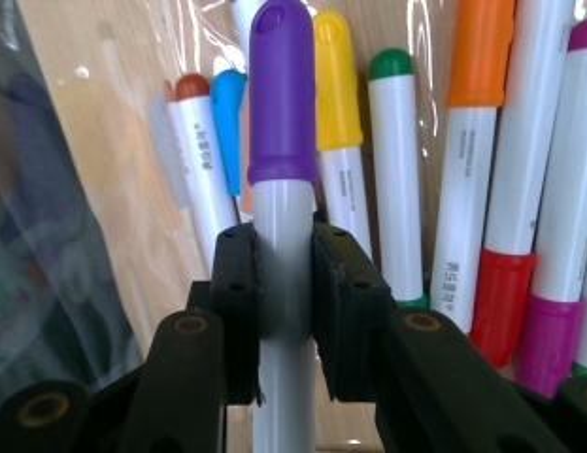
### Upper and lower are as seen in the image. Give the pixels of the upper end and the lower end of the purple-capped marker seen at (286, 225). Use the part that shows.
(282, 0) and (289, 451)

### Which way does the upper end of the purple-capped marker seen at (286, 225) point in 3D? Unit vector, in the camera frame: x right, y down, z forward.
(-0.02, -1.00, 0.08)

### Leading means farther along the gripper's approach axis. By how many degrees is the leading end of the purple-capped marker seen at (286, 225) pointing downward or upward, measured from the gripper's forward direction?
68 degrees upward

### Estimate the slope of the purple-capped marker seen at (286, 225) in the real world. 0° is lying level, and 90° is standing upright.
18 degrees

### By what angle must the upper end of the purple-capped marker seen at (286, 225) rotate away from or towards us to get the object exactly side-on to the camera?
turn it 6 degrees towards us

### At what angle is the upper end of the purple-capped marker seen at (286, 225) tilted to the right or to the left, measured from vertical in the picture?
1 degree to the left

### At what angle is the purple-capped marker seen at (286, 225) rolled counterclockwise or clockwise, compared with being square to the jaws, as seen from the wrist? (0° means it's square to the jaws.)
1 degree counterclockwise

